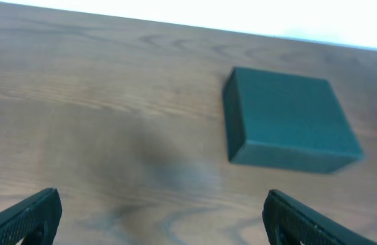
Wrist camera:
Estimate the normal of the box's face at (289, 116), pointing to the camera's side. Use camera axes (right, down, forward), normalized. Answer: [0.20, -0.56, -0.81]
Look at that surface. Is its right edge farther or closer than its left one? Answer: farther
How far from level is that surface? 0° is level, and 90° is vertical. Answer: 0°
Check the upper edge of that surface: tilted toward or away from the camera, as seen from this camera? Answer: away
